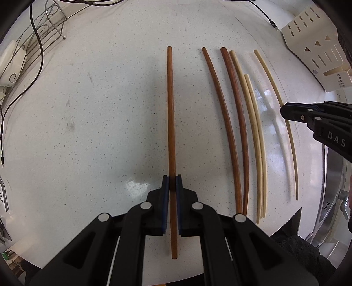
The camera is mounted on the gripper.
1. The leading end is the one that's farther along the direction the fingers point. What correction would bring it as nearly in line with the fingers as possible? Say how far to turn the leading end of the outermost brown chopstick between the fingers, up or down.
Turn it 74 degrees down
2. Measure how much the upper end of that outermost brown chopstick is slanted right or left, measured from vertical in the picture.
1 degree left
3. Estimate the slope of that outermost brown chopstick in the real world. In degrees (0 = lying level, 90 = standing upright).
3 degrees
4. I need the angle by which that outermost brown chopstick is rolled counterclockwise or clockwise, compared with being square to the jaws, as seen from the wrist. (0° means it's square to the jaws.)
2 degrees counterclockwise
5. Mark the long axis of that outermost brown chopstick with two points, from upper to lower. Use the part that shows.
(169, 46) and (174, 258)
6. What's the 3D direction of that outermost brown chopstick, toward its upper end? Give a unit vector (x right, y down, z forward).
[-0.02, -1.00, 0.05]
